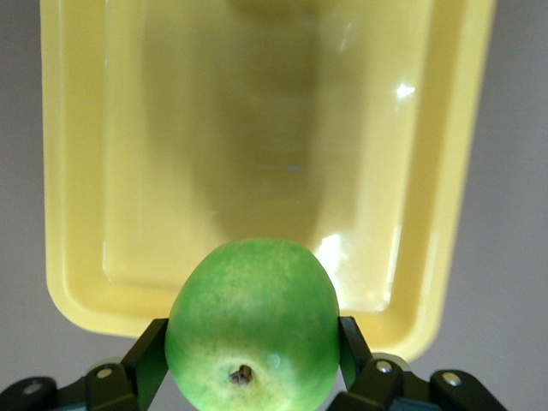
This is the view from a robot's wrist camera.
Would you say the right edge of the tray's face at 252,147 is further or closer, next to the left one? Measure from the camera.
closer

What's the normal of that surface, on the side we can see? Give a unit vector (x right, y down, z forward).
[-0.08, 0.13, -0.99]

